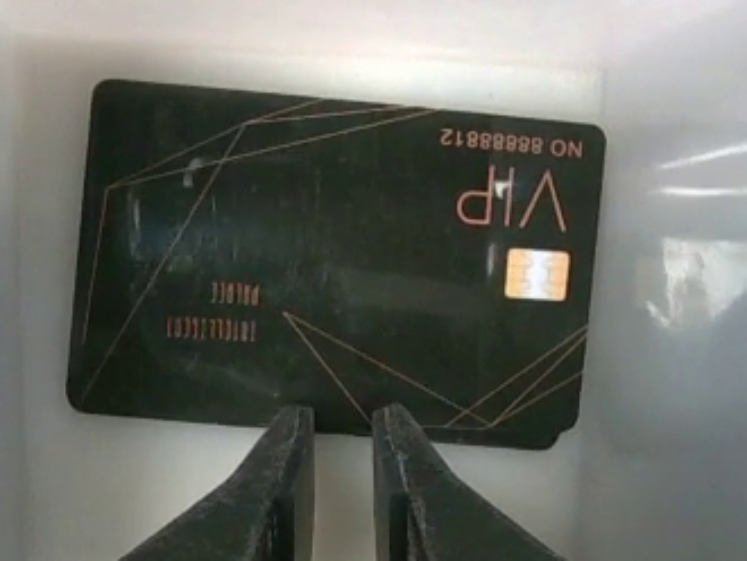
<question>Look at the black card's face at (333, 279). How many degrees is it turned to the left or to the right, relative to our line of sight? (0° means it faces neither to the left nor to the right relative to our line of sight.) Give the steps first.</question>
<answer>Normal (right, down, forward): x=0.13, y=0.04, z=-0.99
Result: 5° right</answer>
